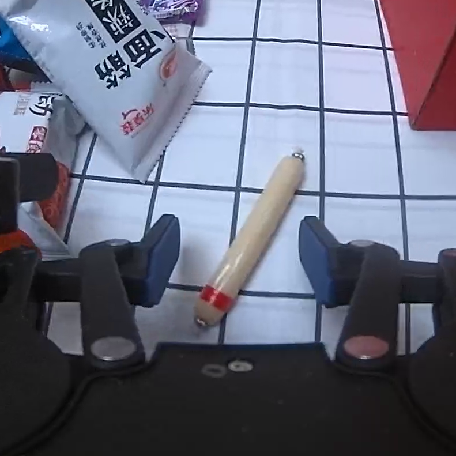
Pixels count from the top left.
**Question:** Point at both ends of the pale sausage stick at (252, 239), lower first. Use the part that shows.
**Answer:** (201, 326) and (301, 150)

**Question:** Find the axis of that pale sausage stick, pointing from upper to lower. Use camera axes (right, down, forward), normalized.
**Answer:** [-0.49, 0.82, -0.29]

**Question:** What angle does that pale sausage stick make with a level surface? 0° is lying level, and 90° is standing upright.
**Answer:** 2 degrees

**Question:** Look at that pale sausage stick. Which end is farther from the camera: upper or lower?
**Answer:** upper

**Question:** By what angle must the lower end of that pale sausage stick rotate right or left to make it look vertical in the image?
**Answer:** turn it 30 degrees right

